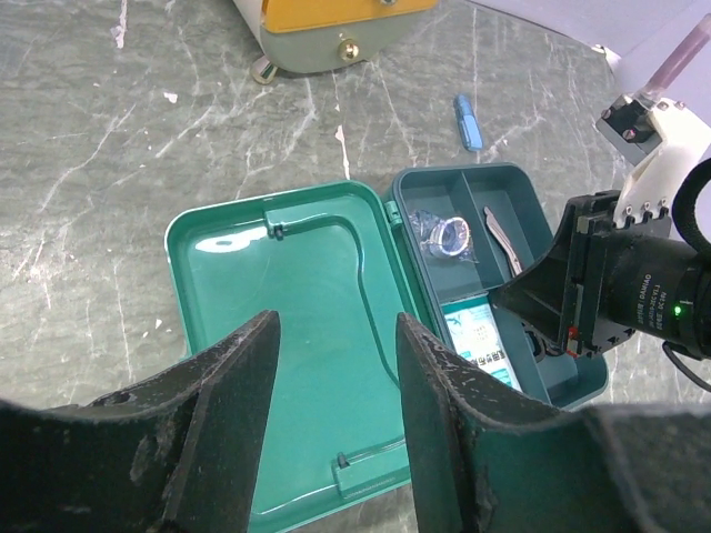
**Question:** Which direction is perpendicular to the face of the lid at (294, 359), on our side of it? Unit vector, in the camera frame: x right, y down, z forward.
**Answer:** [0.26, -0.28, -0.93]

